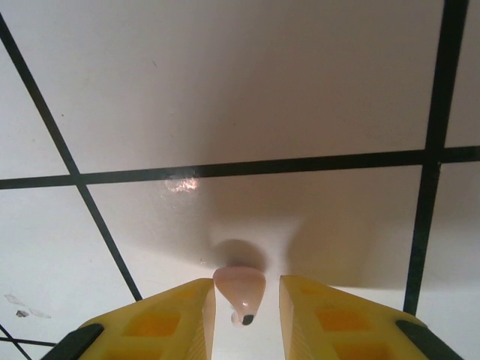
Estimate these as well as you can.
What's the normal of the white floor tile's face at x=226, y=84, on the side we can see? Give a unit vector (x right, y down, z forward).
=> [-0.20, 0.50, -0.84]
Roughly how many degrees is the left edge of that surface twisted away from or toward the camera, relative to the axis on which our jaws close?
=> 12 deg away from the camera.
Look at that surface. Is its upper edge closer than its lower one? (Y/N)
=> Y
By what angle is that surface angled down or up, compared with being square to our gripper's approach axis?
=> 5 deg down.
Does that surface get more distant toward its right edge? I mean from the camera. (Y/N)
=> N
